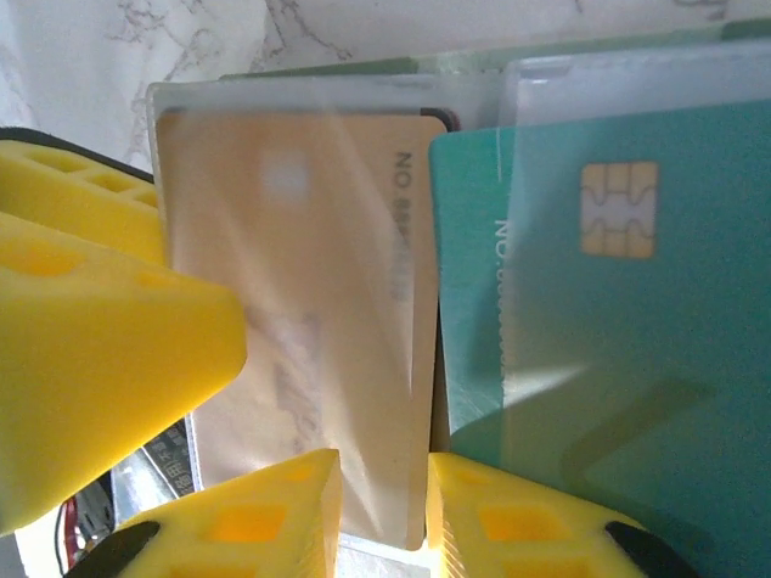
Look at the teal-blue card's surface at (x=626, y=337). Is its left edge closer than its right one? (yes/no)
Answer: no
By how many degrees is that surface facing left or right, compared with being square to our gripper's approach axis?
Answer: left by 33°
